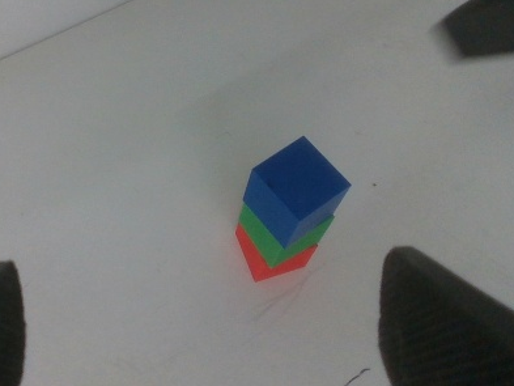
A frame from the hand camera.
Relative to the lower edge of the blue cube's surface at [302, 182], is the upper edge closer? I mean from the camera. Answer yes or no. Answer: no
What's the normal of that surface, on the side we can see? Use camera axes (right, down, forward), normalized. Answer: (0.01, -0.36, -0.93)
